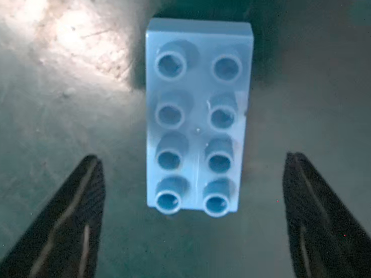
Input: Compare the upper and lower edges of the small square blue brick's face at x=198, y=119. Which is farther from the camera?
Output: the lower edge
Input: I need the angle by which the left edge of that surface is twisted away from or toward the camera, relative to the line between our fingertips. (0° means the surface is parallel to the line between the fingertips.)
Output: toward the camera by 2 degrees
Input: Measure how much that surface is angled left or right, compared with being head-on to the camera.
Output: right by 5 degrees
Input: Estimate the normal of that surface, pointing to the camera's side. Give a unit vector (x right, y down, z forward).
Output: [0.04, 0.63, -0.77]
